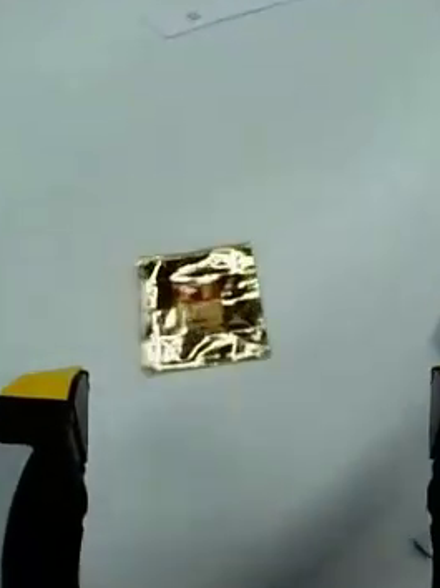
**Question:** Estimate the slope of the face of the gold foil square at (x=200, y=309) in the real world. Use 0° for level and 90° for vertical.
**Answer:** 0°

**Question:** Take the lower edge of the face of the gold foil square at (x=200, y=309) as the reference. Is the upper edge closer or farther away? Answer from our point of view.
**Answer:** Farther away

